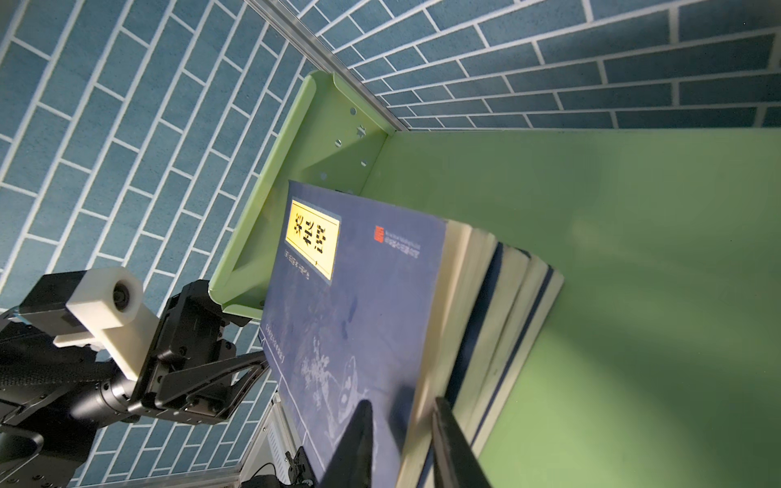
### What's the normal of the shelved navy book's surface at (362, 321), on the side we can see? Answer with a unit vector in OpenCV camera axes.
(-0.79, -0.16, -0.59)

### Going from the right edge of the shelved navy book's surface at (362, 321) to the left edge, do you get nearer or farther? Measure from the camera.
farther

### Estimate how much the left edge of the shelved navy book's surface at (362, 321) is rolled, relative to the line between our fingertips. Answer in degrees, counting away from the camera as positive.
52

